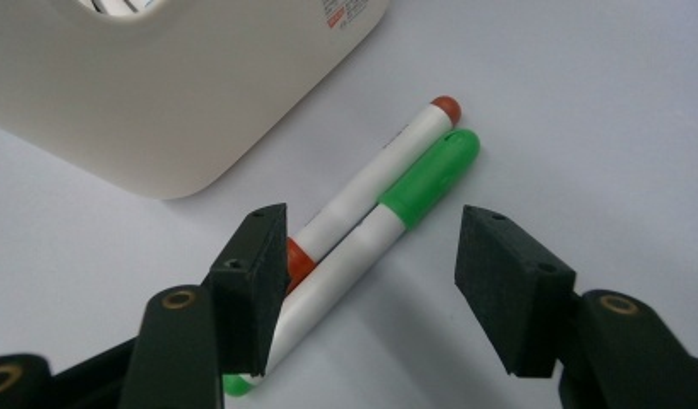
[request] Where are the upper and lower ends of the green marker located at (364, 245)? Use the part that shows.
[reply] (472, 132) and (255, 360)
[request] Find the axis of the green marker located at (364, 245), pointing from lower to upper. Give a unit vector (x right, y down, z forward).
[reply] [0.69, -0.71, 0.15]
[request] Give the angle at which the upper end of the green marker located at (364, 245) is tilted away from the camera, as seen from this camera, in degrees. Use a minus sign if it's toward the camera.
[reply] 7
